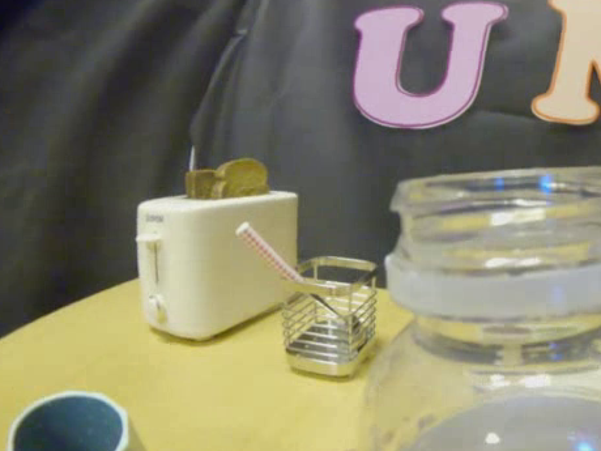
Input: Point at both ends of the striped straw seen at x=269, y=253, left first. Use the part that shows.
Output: x=239, y=225 and x=299, y=281
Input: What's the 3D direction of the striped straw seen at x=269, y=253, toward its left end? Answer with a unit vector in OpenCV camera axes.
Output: (-0.63, -0.70, -0.34)
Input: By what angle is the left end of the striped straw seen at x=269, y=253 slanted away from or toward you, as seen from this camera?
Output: 20 deg toward
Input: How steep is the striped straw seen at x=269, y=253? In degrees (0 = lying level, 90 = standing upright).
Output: 49 deg
